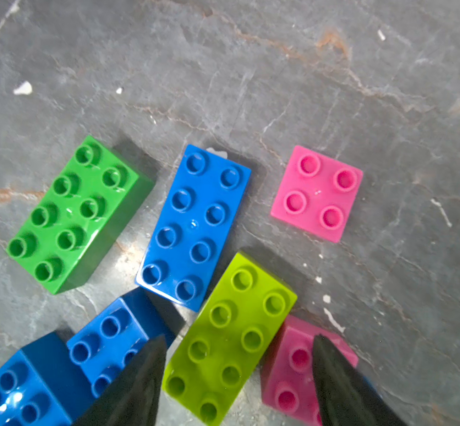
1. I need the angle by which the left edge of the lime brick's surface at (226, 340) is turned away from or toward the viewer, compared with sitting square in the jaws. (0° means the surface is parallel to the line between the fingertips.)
2° away.
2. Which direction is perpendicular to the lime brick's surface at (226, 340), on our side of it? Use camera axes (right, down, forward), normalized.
(-0.08, -0.08, -0.99)
